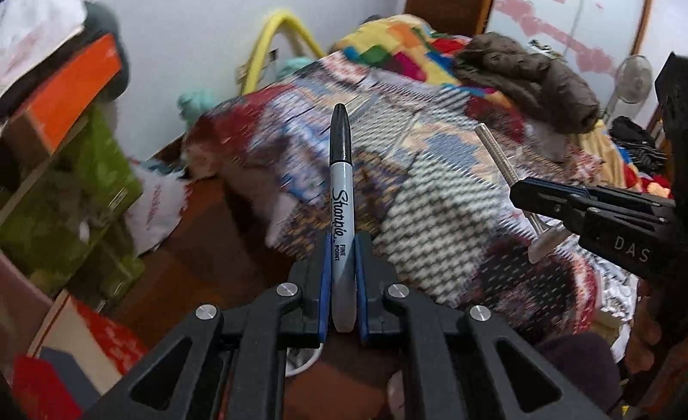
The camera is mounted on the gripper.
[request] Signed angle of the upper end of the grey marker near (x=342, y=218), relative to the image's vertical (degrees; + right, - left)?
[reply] -1
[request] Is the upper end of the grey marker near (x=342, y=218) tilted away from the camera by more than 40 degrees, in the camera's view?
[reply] No
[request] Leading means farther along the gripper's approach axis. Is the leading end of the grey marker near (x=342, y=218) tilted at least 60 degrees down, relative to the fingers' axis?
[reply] No
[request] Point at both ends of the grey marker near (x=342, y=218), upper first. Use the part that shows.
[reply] (x=341, y=103) and (x=343, y=331)
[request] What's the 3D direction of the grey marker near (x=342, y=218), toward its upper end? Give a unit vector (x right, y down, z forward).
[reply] [-0.01, -0.91, 0.41]
